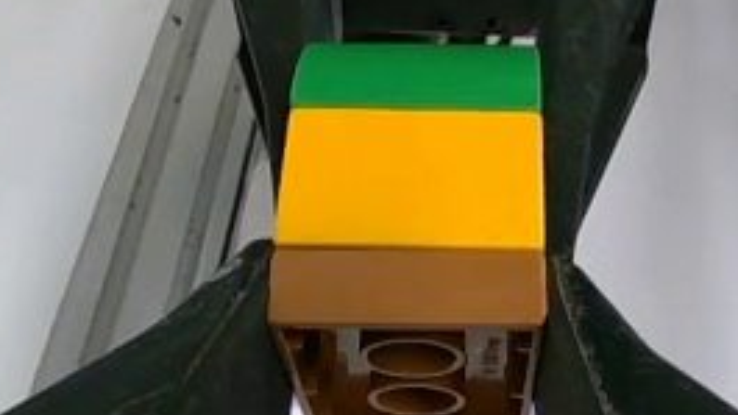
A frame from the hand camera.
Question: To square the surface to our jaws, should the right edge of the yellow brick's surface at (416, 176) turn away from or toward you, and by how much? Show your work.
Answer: Normal (right, down, forward): x=-0.08, y=-0.53, z=-0.84
Line between the fingertips: x=1.00, y=0.01, z=-0.08
Result: Turn it away from me by 1 deg.

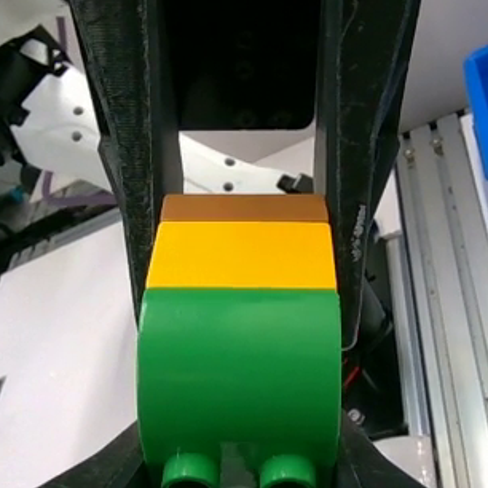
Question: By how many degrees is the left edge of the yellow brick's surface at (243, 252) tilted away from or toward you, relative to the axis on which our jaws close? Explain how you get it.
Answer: Normal (right, down, forward): x=0.00, y=-0.79, z=-0.61
Line between the fingertips: x=1.00, y=0.00, z=-0.05
Result: Toward by 2 deg.

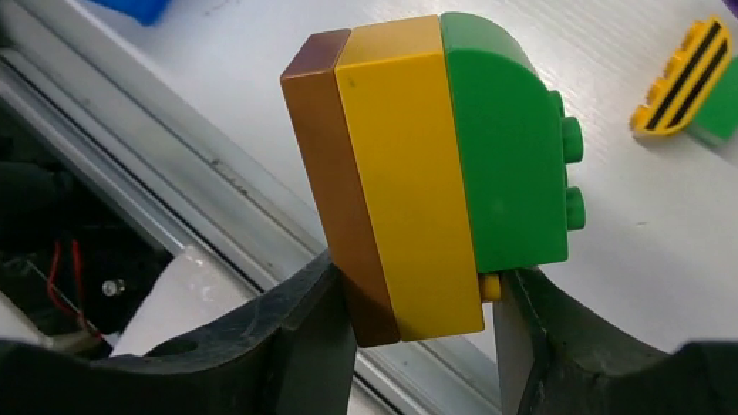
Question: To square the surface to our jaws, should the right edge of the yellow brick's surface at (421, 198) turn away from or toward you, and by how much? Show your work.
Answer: Normal (right, down, forward): x=-0.10, y=0.51, z=-0.86
Line between the fingertips: x=0.99, y=0.01, z=-0.15
Result: Turn it toward me by 2 deg.

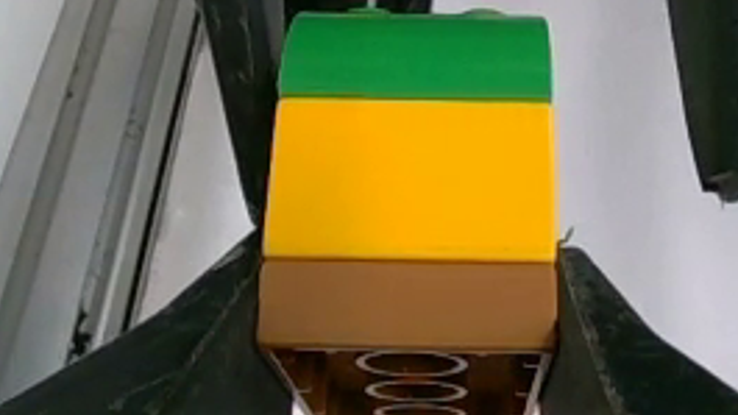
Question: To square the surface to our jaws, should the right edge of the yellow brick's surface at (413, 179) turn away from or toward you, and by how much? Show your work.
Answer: Normal (right, down, forward): x=-0.07, y=-0.39, z=-0.92
Line between the fingertips: x=1.00, y=0.01, z=-0.09
Result: 0 deg.

